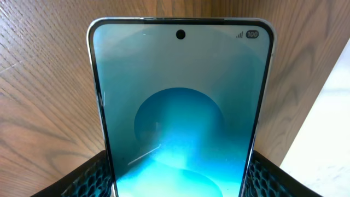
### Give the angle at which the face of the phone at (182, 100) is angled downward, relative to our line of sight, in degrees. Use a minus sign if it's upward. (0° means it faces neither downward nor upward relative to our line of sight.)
22

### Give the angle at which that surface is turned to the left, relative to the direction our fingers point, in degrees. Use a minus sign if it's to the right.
1

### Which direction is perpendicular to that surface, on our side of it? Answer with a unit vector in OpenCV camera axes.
x=-0.03, y=0.36, z=-0.93

